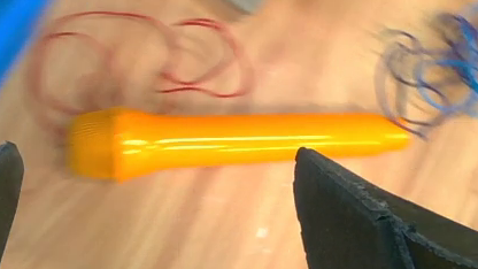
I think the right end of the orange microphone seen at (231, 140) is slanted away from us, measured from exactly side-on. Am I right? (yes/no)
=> yes
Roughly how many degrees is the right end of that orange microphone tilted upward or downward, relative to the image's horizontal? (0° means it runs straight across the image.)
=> up by 3°
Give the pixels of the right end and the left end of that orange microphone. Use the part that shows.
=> (409, 129) and (67, 149)
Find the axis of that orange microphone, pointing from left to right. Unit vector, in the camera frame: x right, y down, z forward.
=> (0.94, -0.06, 0.35)
